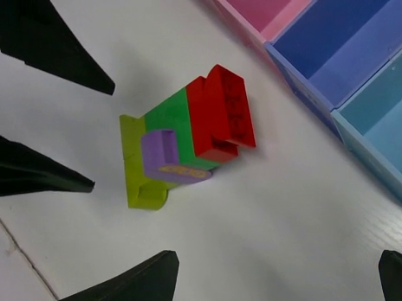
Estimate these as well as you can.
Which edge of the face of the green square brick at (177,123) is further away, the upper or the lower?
Upper.
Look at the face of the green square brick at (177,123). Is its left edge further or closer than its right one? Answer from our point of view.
Further.
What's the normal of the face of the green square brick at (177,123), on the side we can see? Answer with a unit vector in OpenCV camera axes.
(-0.74, -0.18, -0.65)
